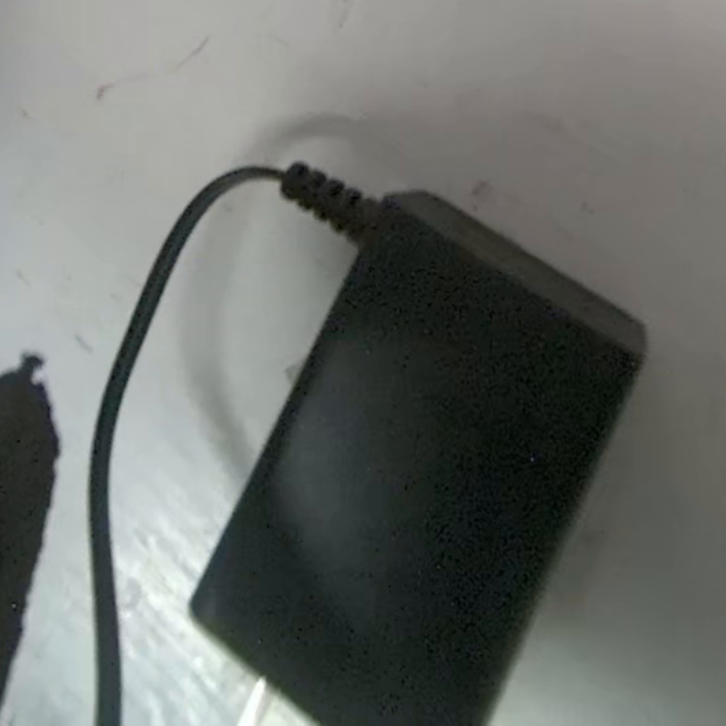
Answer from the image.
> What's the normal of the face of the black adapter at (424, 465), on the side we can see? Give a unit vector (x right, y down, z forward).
(-0.30, 0.17, -0.94)
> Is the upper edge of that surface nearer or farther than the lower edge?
Nearer
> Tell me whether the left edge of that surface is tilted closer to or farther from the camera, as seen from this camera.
Farther
